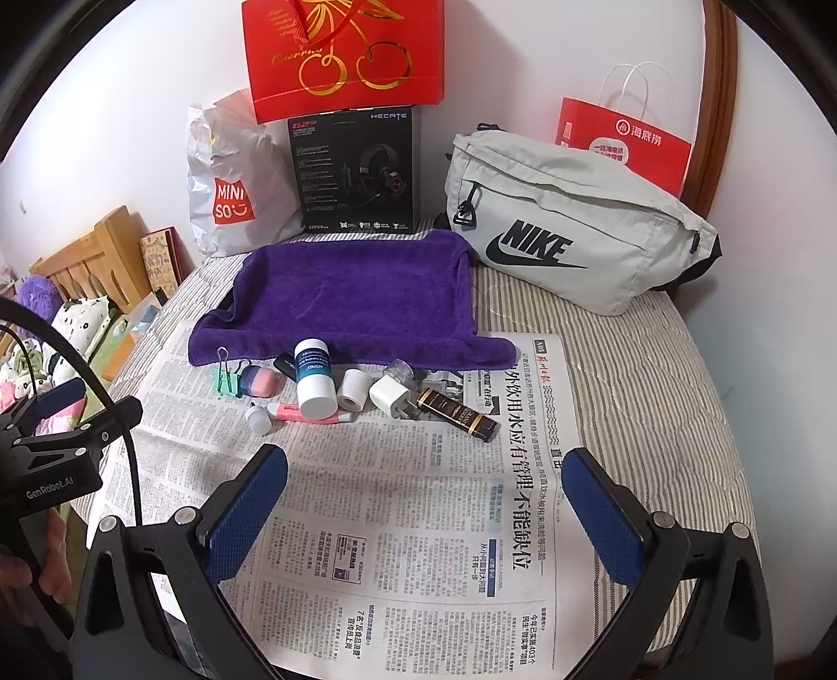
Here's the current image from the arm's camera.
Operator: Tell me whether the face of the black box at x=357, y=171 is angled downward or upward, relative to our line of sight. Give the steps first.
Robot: Normal (right, down, forward): [-0.12, 0.72, -0.68]
Result: downward
